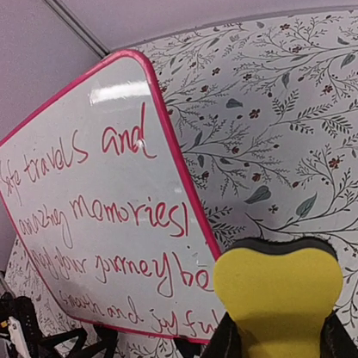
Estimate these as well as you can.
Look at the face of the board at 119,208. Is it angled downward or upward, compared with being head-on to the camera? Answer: Down.
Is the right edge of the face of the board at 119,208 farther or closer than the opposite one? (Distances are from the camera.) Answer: Closer.
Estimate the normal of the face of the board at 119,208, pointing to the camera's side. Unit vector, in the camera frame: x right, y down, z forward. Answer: x=-0.51, y=0.35, z=-0.79
